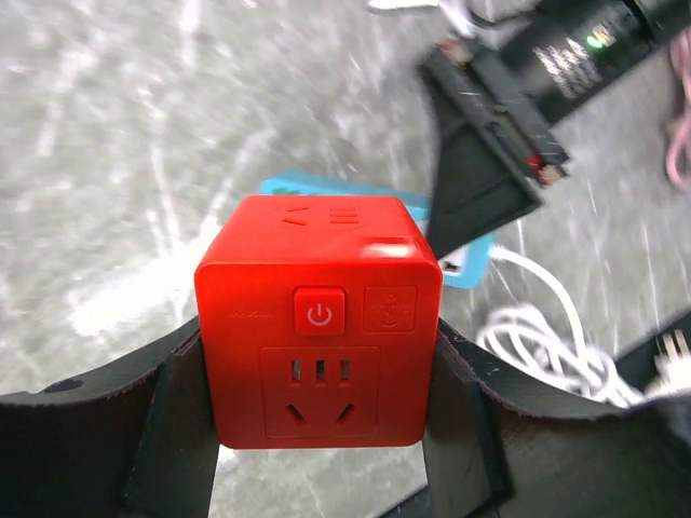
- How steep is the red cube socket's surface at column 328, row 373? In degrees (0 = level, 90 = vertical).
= 26 deg
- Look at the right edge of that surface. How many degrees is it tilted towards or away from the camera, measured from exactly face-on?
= away from the camera by 1 deg
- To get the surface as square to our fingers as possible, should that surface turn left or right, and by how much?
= turn it left by 4 deg
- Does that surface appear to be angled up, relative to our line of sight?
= nope
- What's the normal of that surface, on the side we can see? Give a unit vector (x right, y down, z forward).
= x=0.05, y=0.36, z=-0.93
